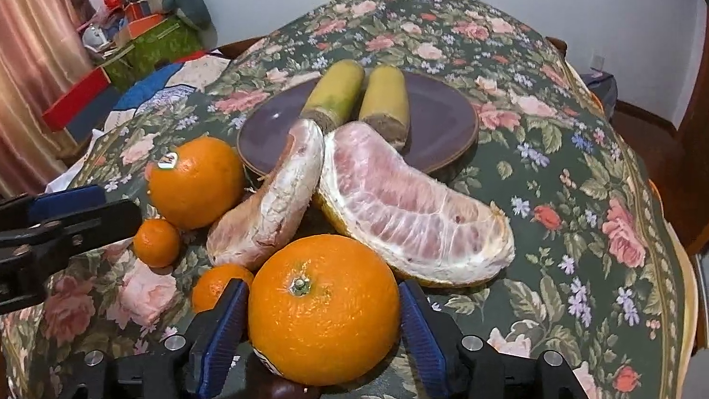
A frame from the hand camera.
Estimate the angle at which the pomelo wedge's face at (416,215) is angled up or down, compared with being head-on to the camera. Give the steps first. Normal (right, down, forward): [-0.04, -0.38, -0.92]
Result: 20 deg up
